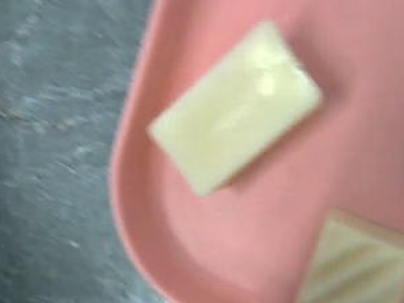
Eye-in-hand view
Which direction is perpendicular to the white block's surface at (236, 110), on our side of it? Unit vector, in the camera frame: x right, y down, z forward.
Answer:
[-0.30, -0.04, -0.95]
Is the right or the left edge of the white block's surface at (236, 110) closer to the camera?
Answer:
Right.
